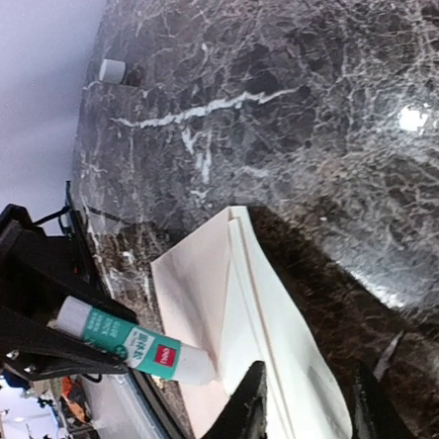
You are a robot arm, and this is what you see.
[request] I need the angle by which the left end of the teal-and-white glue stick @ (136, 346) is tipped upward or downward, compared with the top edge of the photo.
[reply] upward by 23°
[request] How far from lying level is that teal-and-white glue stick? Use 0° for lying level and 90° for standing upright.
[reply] 54°
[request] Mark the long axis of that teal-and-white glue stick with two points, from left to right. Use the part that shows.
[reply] (60, 309) and (215, 375)
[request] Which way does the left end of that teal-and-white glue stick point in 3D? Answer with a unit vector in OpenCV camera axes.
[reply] x=-0.88, y=-0.45, z=-0.15
